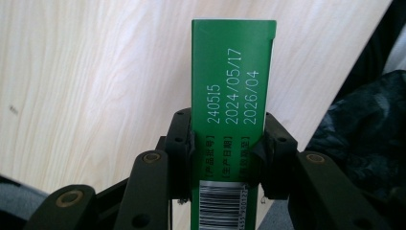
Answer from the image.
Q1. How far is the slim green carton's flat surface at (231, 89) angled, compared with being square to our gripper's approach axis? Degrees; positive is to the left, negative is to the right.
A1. 3

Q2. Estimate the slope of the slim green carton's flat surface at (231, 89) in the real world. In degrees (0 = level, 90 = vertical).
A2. 2 degrees

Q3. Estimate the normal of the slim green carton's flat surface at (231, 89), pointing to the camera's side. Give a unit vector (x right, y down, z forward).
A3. (-0.05, 0.25, -0.97)

